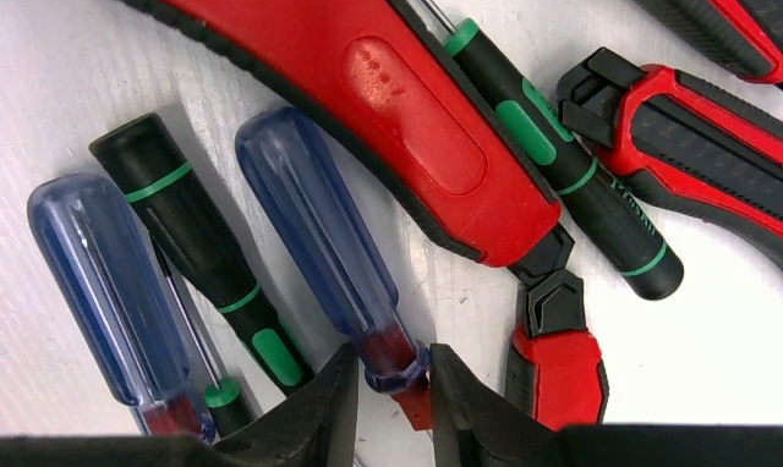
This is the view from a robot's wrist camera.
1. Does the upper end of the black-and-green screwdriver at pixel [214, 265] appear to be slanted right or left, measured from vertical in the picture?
Left
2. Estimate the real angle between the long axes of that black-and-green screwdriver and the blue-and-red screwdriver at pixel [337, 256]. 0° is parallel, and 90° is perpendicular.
6°
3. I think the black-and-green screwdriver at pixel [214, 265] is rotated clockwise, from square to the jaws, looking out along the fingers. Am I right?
No
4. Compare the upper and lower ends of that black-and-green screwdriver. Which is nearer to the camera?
Upper
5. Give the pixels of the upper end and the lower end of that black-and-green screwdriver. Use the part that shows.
[118, 127] and [300, 387]
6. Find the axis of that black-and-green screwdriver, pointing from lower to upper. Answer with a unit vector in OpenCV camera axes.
[-0.36, -0.82, -0.44]
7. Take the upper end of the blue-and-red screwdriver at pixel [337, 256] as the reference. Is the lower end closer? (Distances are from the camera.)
No
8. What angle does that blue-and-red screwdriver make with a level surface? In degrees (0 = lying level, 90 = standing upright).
3°
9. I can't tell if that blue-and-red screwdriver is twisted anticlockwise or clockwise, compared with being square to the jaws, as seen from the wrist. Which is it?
Anticlockwise
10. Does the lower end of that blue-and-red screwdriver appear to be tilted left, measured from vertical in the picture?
No
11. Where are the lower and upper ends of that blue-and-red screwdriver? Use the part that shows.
[410, 389] and [259, 115]
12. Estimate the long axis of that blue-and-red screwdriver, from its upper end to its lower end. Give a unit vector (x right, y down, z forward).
[0.41, 0.85, 0.34]
